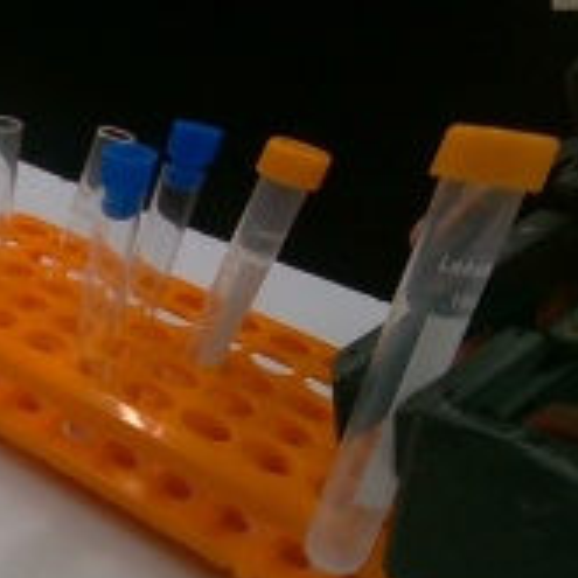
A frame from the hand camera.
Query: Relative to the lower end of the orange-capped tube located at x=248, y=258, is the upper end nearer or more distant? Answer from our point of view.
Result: Nearer
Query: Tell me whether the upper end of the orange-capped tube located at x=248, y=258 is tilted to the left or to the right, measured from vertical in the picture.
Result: Right
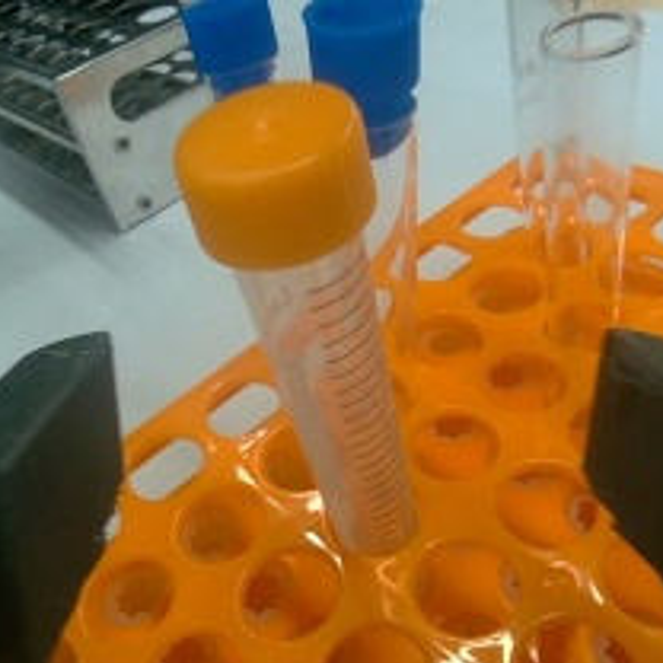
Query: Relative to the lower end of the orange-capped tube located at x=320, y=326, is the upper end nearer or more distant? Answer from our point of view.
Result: Nearer
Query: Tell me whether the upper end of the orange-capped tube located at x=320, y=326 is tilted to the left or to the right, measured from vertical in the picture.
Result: Left
